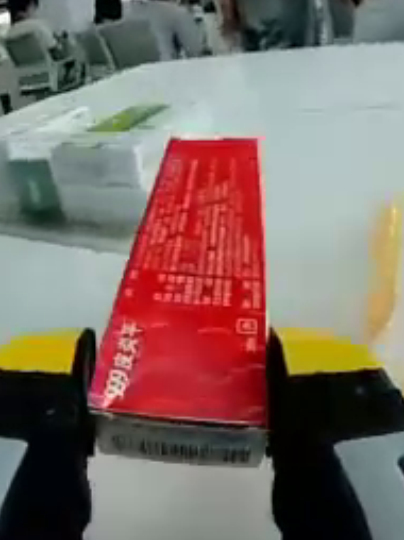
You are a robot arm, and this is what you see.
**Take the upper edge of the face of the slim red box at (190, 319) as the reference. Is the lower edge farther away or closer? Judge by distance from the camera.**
closer

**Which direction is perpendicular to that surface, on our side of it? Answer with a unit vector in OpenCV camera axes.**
(0.02, -0.74, -0.67)

